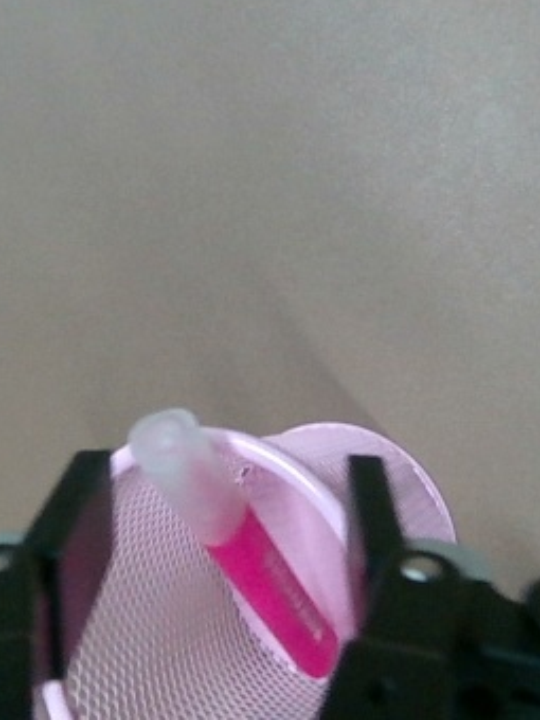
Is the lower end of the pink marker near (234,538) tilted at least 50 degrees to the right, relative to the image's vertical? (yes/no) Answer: no
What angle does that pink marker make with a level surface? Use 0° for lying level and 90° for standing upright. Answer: 52 degrees
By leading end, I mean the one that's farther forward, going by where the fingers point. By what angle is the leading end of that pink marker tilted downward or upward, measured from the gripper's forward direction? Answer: 56 degrees downward
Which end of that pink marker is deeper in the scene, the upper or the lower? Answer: the lower end
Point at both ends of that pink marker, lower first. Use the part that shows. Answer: (329,672) and (148,415)
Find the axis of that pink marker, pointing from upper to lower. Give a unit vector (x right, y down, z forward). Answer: [0.32, 0.62, 0.71]
